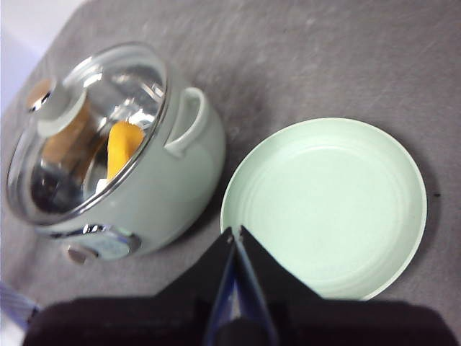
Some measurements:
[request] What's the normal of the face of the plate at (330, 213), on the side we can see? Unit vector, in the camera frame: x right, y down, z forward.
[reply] (-0.48, -0.42, -0.77)
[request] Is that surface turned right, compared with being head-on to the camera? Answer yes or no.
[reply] no
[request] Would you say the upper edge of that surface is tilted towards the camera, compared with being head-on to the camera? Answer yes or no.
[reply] no
